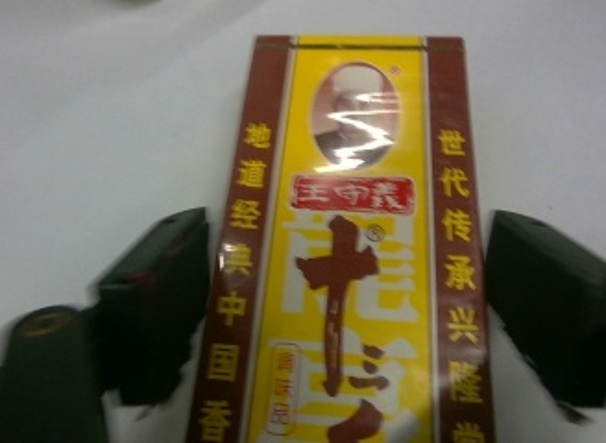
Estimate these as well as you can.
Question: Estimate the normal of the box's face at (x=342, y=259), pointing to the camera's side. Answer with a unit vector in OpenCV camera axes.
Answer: x=-0.08, y=-0.39, z=-0.92

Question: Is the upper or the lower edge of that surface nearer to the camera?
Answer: the lower edge

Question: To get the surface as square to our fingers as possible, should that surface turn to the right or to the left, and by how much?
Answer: turn it 5° to the right

